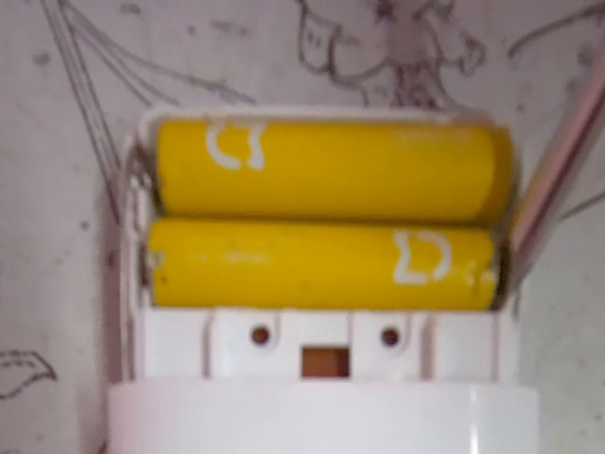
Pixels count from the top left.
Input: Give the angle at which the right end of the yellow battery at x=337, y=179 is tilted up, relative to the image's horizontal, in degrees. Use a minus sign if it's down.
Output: -6
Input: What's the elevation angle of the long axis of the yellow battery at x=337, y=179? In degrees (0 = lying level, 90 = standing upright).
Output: 3 degrees
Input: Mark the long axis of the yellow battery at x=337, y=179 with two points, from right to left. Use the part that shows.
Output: x=514, y=197 and x=156, y=160
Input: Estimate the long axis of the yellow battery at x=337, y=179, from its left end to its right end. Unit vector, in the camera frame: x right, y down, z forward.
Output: (1.00, 0.08, -0.02)
